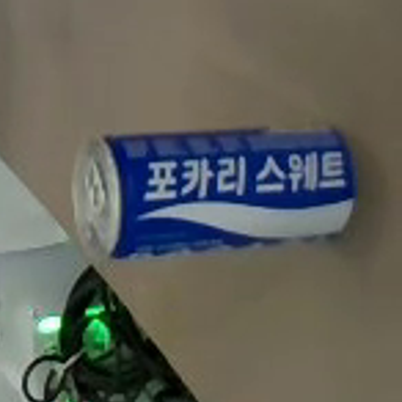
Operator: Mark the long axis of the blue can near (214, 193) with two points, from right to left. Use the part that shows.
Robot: (352, 182) and (74, 202)
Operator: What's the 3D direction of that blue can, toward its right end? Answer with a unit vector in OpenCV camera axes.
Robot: [0.89, -0.06, 0.45]
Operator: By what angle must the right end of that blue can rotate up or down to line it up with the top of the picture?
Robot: Turn it down by 4 degrees.
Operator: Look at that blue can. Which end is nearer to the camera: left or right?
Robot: Left.
